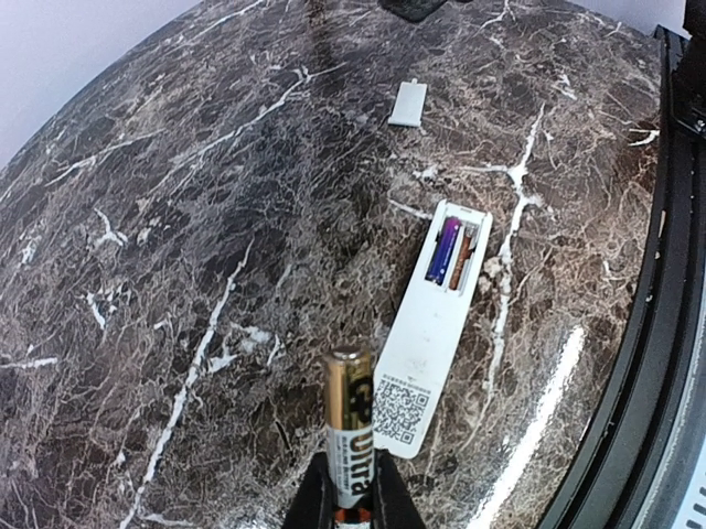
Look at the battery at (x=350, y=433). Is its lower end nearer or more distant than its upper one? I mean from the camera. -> More distant
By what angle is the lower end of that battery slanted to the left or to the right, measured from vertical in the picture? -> To the right by 3 deg
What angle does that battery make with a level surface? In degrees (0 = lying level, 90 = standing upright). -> 38 deg
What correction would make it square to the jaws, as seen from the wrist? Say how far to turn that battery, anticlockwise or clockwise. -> Turn it clockwise by 2 deg
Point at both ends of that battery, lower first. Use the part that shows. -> (x=355, y=521) and (x=346, y=346)
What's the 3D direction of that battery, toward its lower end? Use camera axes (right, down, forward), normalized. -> [0.04, 0.99, 0.16]
